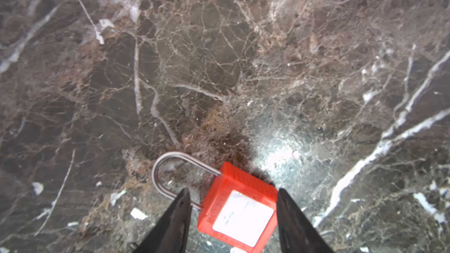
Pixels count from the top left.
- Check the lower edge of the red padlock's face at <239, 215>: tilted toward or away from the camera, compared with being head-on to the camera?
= Away
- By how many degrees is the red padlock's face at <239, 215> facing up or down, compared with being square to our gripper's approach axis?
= 20 degrees up
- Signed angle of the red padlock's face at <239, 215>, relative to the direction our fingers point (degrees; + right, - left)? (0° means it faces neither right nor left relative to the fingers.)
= 3
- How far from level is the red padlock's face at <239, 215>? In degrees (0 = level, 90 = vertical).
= 1 degree
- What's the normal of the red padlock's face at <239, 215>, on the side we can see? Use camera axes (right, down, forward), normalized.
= x=0.02, y=0.24, z=-0.97
